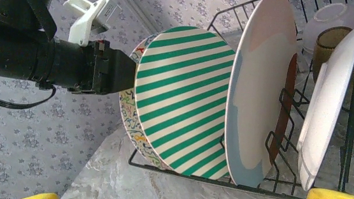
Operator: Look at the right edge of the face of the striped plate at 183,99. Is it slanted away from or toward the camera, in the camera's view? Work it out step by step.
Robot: Normal (right, down, forward): [0.56, -0.20, -0.81]
Result: Away.
